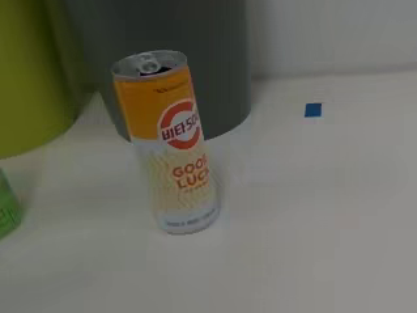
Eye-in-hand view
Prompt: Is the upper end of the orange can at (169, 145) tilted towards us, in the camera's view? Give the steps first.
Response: Ends: upper (140, 53); lower (196, 231)
Axis, lower to upper (right, down, forward): x=-0.21, y=-0.85, z=-0.47
Result: yes

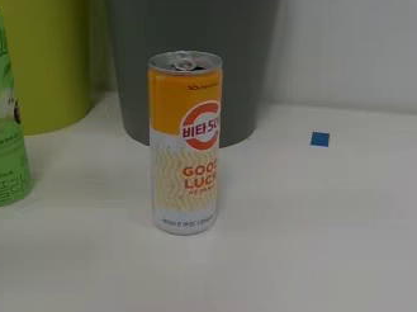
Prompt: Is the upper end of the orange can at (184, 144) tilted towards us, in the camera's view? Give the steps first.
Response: Ends: upper (187, 51); lower (182, 233)
Axis, lower to upper (right, down, forward): x=0.04, y=-0.90, z=-0.43
Result: yes

